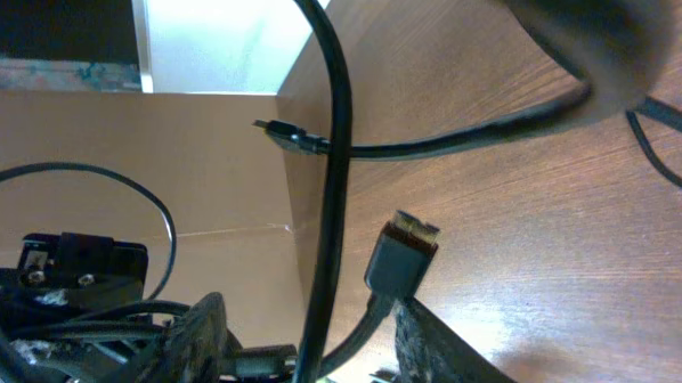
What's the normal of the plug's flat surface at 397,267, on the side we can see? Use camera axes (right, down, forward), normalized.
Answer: [-0.28, 0.30, -0.91]
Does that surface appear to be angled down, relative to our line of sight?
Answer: yes
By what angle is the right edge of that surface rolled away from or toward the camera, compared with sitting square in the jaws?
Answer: toward by 20 degrees
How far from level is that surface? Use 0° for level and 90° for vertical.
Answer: 47 degrees
